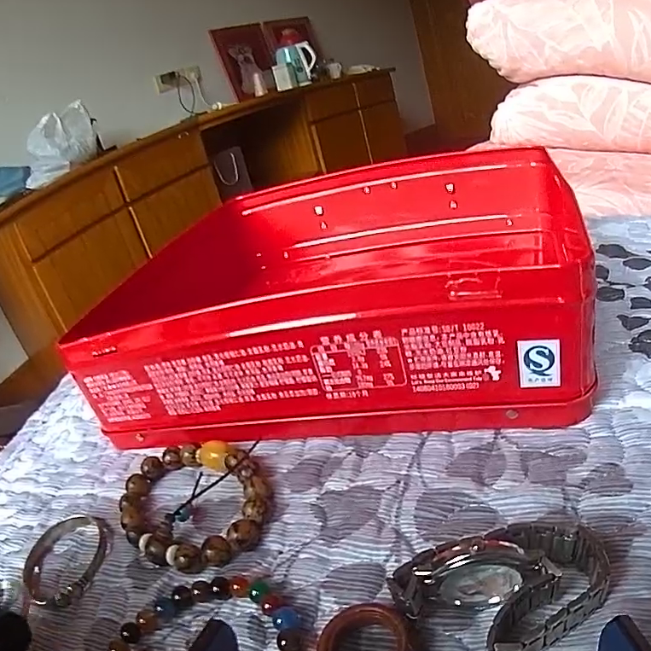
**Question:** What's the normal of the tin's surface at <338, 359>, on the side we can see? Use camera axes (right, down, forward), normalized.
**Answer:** (-0.27, 0.49, -0.83)

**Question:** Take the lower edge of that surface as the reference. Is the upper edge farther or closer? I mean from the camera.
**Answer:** closer

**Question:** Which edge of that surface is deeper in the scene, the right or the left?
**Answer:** left

